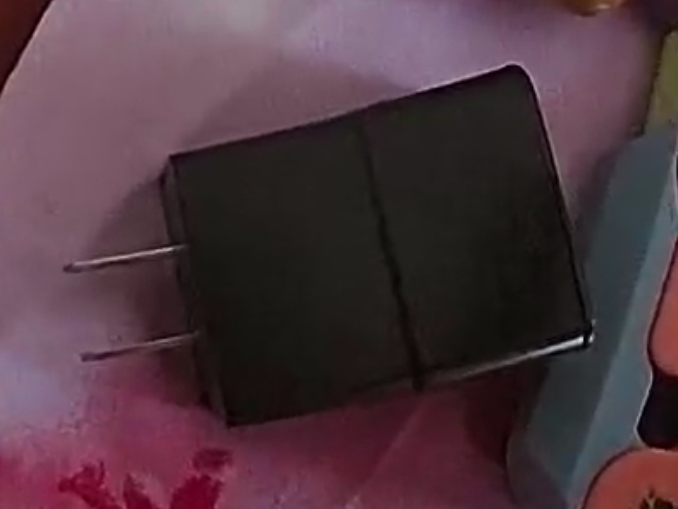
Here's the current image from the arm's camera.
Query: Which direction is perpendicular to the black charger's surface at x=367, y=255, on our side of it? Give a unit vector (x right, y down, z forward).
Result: [0.18, -0.03, -0.98]
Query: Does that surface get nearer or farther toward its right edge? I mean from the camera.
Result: farther
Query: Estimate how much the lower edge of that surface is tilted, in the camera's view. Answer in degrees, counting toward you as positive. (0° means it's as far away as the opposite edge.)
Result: 2
